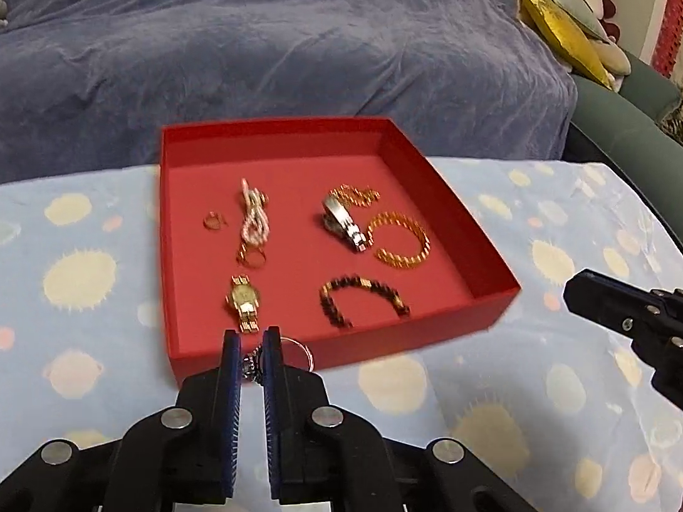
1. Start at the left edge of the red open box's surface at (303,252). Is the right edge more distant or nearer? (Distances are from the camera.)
More distant
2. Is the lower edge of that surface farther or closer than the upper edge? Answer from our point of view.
Closer
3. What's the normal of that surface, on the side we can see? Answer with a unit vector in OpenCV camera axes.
(0.20, -0.67, -0.72)
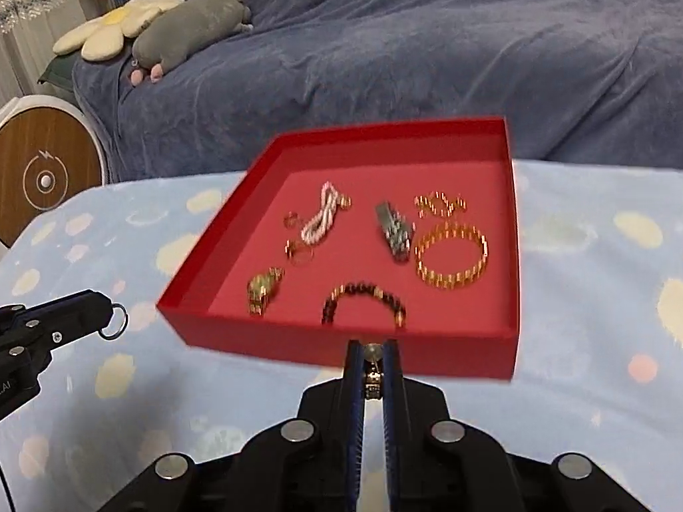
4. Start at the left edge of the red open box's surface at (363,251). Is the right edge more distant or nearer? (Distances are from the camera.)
Nearer
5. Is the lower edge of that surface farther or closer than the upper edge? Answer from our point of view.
Closer
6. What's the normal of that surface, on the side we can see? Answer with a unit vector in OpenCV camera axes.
(-0.25, -0.71, -0.66)
